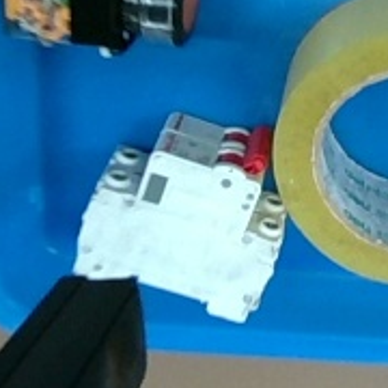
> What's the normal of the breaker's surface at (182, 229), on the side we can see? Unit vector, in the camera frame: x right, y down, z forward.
[-0.15, 0.51, -0.85]
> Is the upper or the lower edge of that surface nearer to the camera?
upper
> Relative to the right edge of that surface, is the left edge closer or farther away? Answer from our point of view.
farther away
